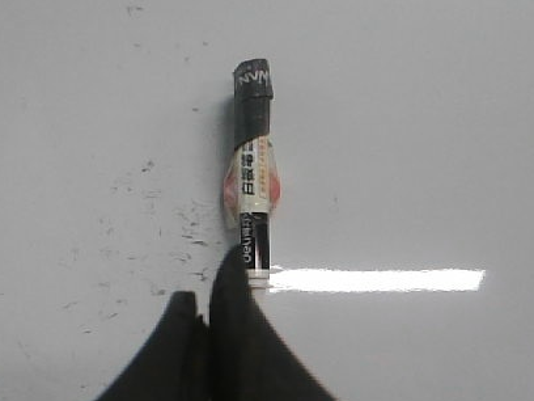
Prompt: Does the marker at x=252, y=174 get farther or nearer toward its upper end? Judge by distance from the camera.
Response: Farther

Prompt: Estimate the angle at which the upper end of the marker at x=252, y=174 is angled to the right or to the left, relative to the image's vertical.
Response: 0°

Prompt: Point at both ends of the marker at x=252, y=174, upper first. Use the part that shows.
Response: x=252, y=59 and x=252, y=287

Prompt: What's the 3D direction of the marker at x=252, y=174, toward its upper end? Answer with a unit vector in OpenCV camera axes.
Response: x=0.00, y=-0.99, z=0.14

